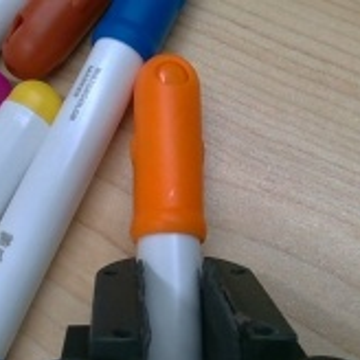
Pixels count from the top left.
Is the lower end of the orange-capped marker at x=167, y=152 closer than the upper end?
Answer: yes
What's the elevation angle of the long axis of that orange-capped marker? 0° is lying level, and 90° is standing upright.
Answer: 4°
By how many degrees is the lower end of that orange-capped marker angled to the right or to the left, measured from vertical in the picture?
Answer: right by 1°
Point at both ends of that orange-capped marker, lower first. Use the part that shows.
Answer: x=168, y=241 and x=165, y=55
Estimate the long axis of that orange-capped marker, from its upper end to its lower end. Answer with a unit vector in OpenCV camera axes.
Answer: x=0.03, y=0.94, z=-0.35
